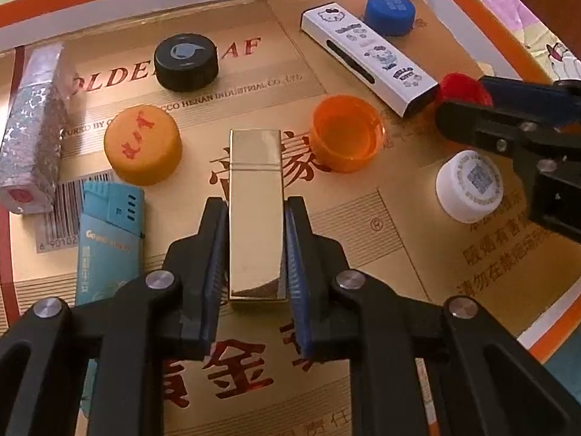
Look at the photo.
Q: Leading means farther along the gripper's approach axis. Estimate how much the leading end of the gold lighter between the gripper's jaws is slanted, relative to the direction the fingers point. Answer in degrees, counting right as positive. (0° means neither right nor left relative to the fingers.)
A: -1
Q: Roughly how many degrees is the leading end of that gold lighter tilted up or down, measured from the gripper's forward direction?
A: 37 deg up
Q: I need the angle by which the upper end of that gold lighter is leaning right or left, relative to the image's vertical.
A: 1 deg left
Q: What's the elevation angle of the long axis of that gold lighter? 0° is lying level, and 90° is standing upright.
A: 1 deg
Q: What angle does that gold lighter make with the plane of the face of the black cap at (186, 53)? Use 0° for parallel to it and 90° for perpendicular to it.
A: 2 deg
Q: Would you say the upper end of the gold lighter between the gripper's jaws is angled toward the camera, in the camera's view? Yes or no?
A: no
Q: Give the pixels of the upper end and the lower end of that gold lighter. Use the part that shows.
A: (255, 128) and (258, 303)
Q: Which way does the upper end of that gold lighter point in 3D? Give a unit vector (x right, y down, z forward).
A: x=-0.06, y=-0.93, z=0.36
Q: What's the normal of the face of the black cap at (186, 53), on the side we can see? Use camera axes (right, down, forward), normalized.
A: x=0.12, y=-0.40, z=-0.91
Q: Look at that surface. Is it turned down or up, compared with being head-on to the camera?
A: up
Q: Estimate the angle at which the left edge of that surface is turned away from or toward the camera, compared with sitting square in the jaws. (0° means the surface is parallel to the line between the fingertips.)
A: 2 deg toward
